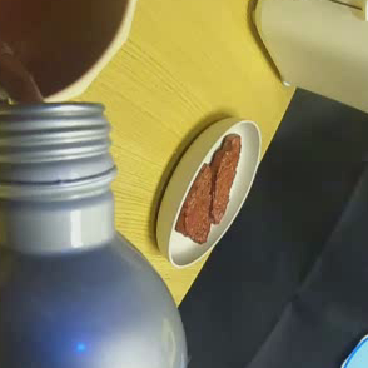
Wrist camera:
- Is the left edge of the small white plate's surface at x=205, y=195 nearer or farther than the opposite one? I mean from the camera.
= nearer
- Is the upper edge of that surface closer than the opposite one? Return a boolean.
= true
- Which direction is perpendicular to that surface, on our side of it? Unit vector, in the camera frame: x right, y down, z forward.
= (0.82, 0.33, -0.47)
